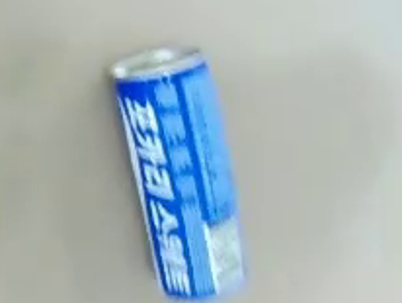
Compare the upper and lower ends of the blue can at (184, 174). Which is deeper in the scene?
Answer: lower
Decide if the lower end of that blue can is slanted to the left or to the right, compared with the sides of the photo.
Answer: right
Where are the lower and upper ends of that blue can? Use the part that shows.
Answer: (207, 300) and (155, 49)
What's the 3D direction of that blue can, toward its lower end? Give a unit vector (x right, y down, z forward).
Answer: x=0.18, y=0.94, z=0.30
